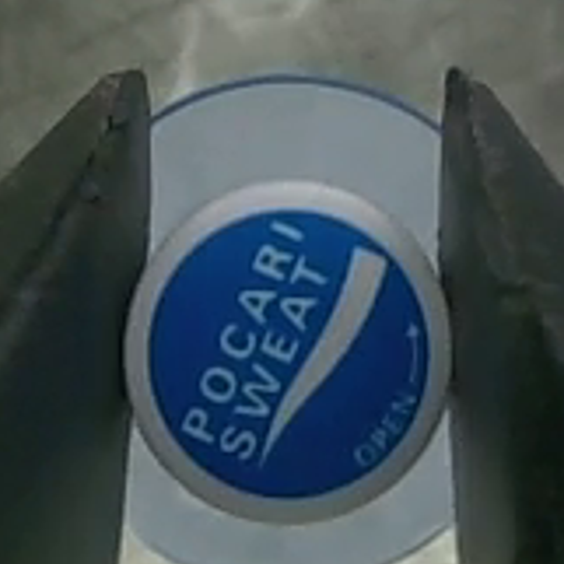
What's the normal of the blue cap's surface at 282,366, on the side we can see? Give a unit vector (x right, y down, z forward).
(0.03, -0.04, -1.00)

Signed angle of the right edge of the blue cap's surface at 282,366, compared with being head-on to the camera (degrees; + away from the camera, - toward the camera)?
2

